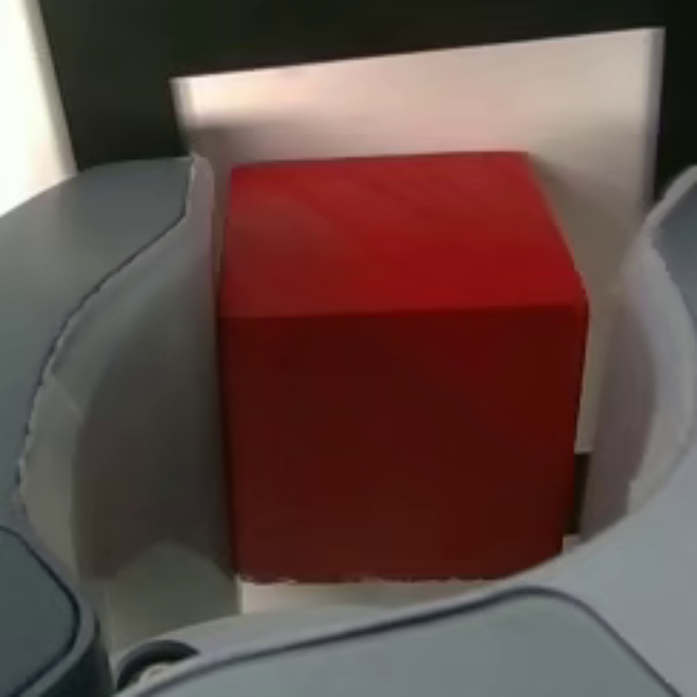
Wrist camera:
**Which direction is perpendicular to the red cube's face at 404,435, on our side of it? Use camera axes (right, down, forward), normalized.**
(0.05, 0.49, -0.87)

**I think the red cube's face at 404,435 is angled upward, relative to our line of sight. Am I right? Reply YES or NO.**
NO

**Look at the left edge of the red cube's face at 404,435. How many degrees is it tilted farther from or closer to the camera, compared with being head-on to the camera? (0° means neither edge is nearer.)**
6 degrees closer

